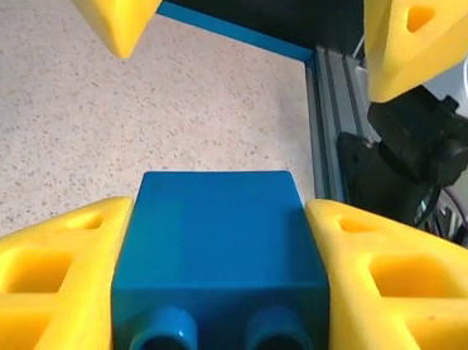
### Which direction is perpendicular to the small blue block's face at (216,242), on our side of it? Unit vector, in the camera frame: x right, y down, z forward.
(0.03, -0.89, -0.46)

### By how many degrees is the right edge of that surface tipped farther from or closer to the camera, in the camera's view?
Farther by 2 deg

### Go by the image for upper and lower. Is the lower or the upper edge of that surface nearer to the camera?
Lower

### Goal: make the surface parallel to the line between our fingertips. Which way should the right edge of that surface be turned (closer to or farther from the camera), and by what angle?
Turn it closer to the camera by 1 deg

